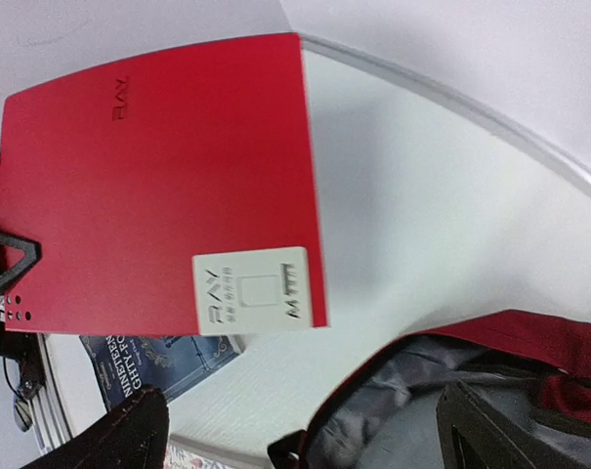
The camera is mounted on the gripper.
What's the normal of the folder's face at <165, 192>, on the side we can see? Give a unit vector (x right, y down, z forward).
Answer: (-0.04, -0.07, -1.00)
